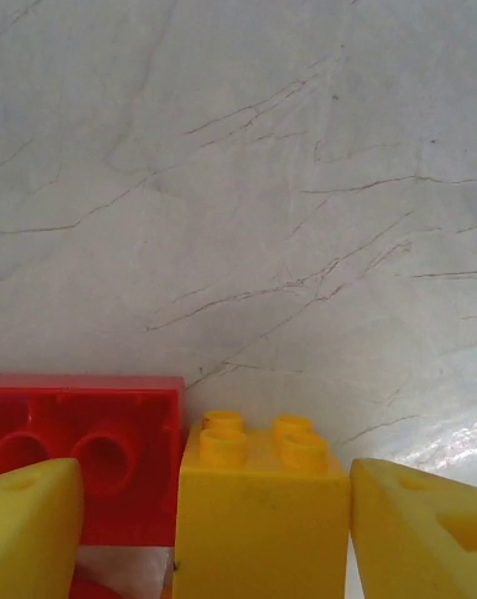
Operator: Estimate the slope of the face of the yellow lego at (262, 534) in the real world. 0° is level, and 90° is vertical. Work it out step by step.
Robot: Normal (right, down, forward): (0.04, -0.02, -1.00)
Up: (0.04, 0.00, -1.00)
Result: 1°
